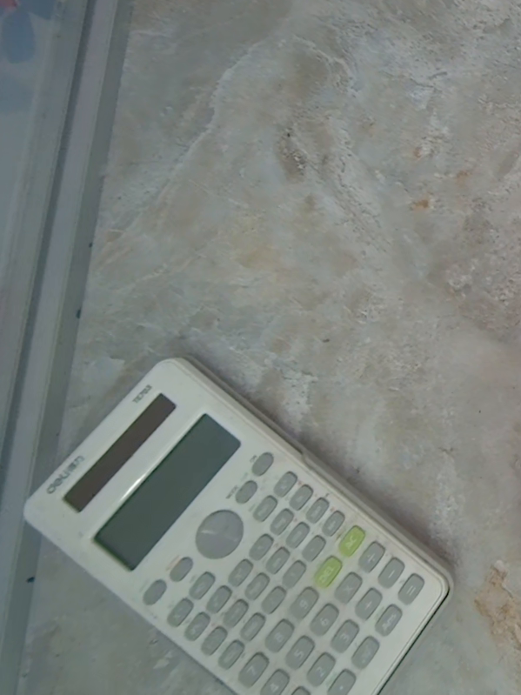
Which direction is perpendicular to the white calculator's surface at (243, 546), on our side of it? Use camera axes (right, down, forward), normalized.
[-0.46, -0.04, -0.89]
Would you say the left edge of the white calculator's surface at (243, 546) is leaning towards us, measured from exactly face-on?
Nope.
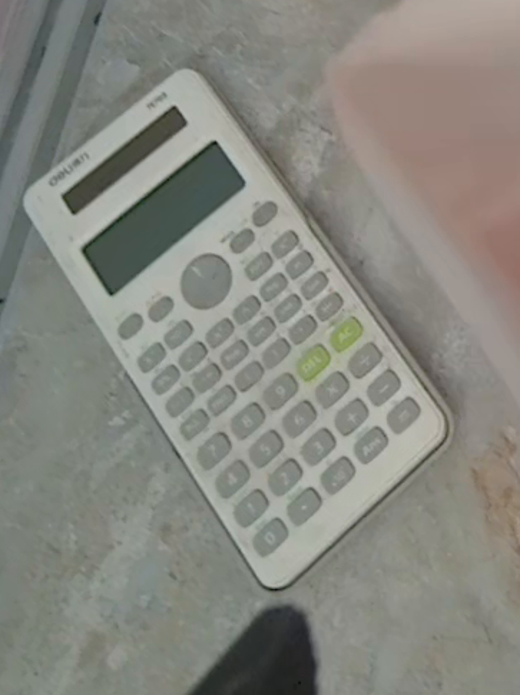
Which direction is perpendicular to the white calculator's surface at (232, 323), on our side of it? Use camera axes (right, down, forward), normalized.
[-0.37, -0.09, -0.92]
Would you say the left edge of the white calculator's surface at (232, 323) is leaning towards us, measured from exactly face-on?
Nope.
